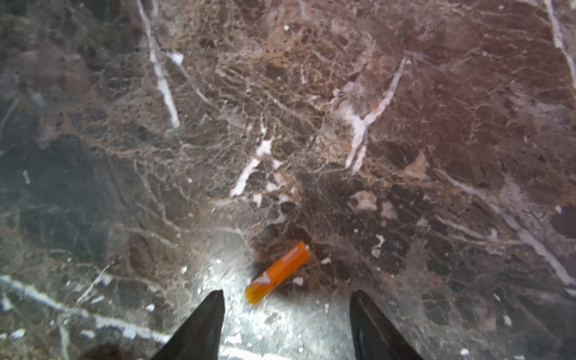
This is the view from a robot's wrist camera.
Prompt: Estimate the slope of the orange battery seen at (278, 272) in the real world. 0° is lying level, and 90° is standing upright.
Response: 1 degree

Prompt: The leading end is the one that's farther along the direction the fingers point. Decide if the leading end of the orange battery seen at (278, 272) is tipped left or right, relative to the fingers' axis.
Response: Right

